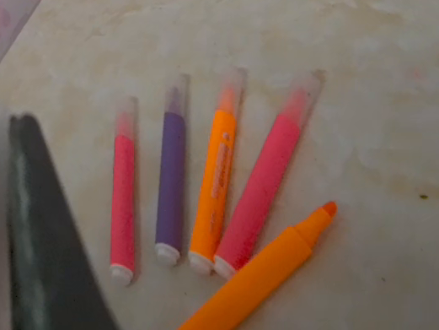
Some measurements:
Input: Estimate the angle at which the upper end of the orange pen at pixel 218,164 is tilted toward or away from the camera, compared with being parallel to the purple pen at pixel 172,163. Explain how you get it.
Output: Ends: upper 235,66; lower 199,274
Axis, lower to upper (right, down, forward): (0.23, -0.82, 0.53)
Other ends: upper 177,73; lower 167,263
Other axis, lower to upper: (0.06, -0.79, 0.61)
Result: 6° toward.
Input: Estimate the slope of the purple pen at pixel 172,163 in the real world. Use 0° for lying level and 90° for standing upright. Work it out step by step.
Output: Ends: upper 177,73; lower 167,263
Axis, lower to upper (right, down, forward): (0.06, -0.79, 0.61)
Up: (-0.46, -0.53, -0.71)
Result: 2°.
